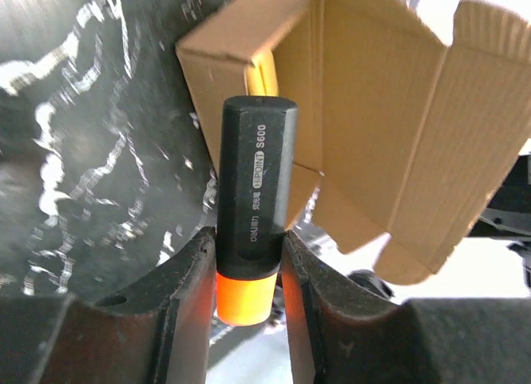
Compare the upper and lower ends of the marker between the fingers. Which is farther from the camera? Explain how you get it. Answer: Ends: lower 244,326; upper 262,96
Axis, upper to lower (right, down, forward): x=-0.09, y=0.90, z=0.43
Result: lower
